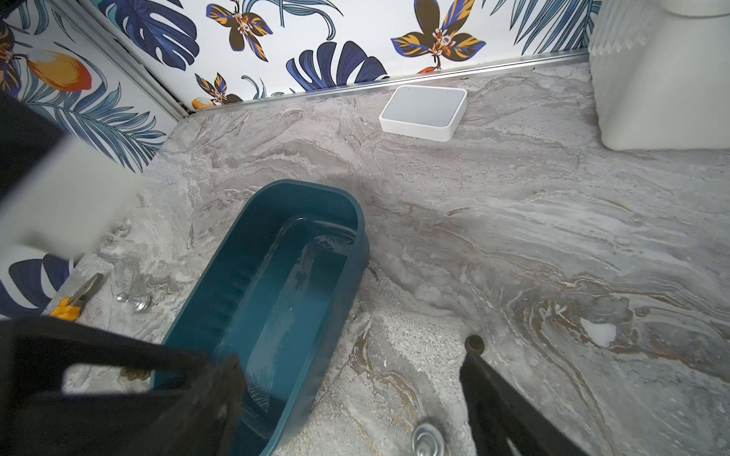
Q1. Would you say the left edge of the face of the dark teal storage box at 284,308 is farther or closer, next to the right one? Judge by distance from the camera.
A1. farther

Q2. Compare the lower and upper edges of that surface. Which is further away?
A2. the upper edge

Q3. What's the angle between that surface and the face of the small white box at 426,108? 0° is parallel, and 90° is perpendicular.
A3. 0°

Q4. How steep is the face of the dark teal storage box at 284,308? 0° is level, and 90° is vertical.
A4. 1°

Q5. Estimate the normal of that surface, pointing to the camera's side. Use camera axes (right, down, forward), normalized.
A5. (-0.29, -0.48, -0.83)

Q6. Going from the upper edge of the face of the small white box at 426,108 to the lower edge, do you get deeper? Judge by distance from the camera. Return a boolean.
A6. false

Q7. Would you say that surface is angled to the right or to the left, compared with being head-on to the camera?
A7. to the left

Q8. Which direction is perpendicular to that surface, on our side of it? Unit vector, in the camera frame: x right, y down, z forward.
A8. (-0.29, -0.48, -0.83)

